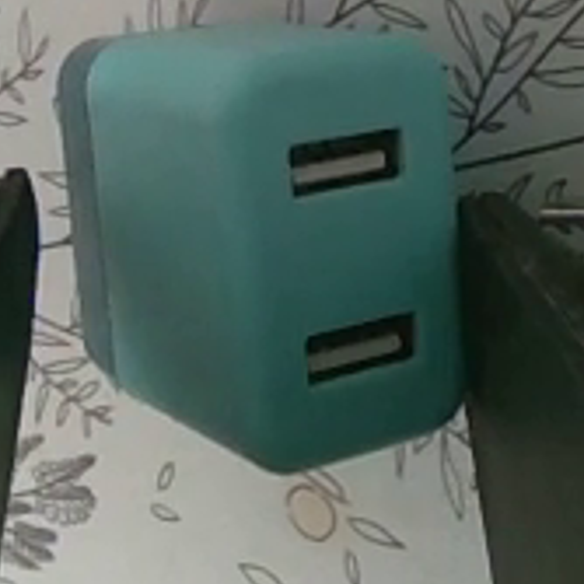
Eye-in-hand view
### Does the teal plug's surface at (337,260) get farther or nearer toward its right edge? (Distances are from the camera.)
farther

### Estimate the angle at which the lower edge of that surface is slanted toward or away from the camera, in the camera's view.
12° away from the camera

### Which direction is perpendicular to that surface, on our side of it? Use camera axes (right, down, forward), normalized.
[0.43, 0.21, -0.88]

